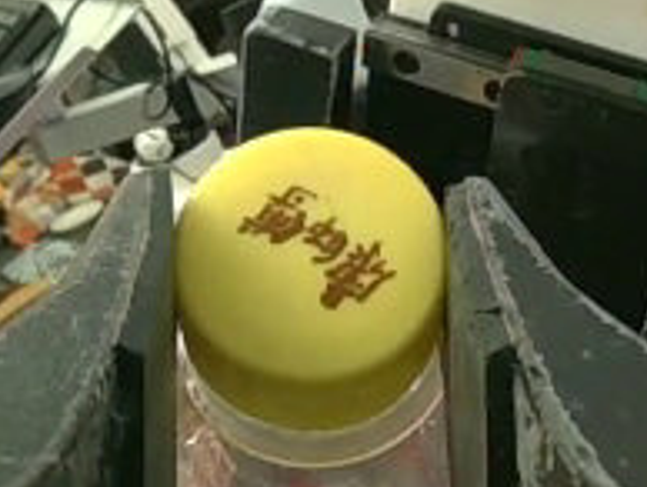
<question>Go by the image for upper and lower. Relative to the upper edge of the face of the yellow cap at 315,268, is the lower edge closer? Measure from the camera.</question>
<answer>Yes</answer>
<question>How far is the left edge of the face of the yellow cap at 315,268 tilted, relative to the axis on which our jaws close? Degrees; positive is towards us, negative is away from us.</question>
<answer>0</answer>
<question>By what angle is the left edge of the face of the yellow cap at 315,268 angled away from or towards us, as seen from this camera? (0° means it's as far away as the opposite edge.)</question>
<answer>1° away from us</answer>
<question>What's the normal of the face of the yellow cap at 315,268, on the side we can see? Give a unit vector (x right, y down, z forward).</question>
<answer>(-0.01, -0.34, -0.94)</answer>
